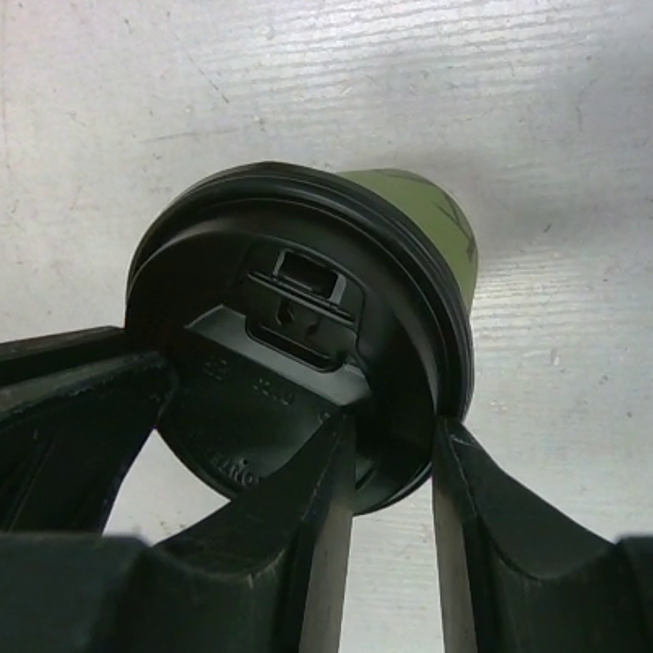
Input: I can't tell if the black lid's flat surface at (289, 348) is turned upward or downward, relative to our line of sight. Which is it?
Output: down
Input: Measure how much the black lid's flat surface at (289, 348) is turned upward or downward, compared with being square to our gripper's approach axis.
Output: 21 degrees up
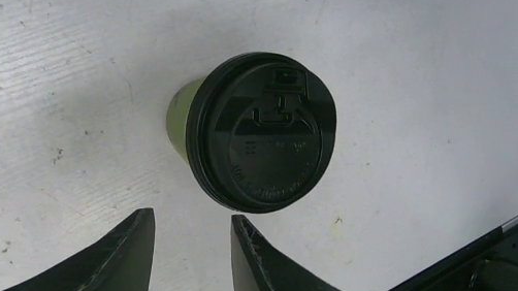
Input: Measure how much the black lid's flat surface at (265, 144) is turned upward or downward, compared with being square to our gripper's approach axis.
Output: 39 degrees up
